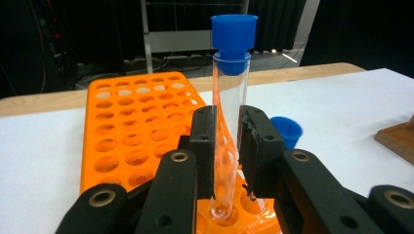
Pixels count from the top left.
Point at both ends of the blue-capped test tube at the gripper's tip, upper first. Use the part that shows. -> (234, 14) and (222, 219)
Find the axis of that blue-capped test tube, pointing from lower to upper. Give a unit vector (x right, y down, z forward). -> (0.00, -0.87, -0.50)
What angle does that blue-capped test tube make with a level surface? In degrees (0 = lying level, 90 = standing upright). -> 84°
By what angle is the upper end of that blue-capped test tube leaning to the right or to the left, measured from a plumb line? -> 4° left
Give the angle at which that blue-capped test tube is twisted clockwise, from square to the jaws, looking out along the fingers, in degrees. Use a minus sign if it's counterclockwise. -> 0
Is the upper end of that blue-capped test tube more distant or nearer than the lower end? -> nearer
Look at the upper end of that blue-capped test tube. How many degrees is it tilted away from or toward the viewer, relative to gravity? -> 5° away
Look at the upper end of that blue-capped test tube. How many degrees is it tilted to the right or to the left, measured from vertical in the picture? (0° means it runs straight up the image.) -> 3° right
